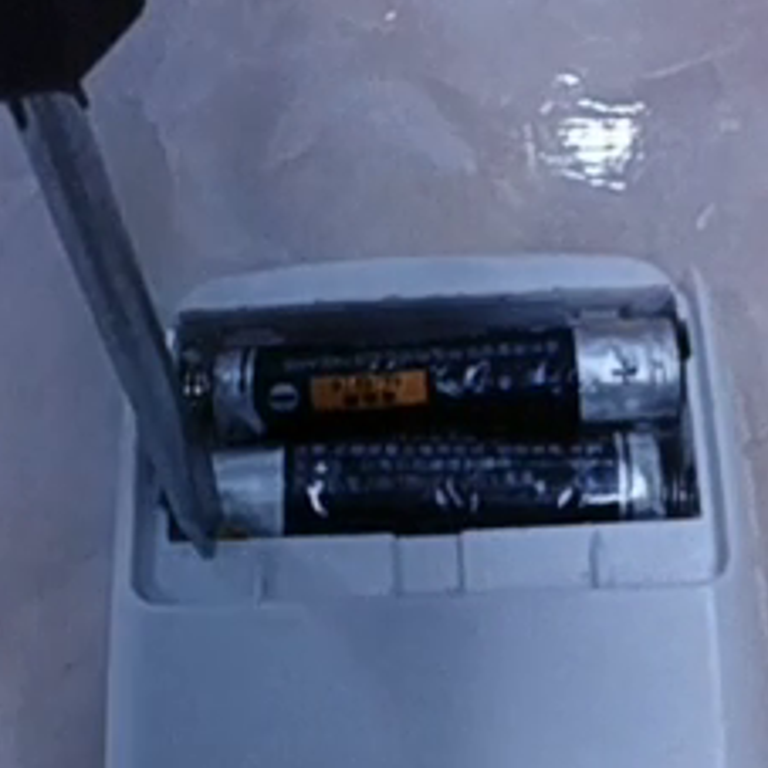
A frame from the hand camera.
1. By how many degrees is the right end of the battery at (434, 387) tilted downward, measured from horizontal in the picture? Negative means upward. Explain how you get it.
Ends: right (682, 379); left (185, 398)
Result: -2
